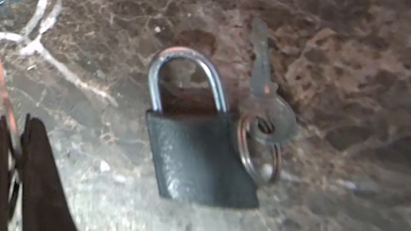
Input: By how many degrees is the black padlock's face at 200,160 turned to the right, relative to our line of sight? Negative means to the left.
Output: -6
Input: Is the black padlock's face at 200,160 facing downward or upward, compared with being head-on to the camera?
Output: Downward.
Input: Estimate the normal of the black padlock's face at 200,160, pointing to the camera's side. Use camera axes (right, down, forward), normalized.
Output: x=-0.07, y=0.28, z=-0.96
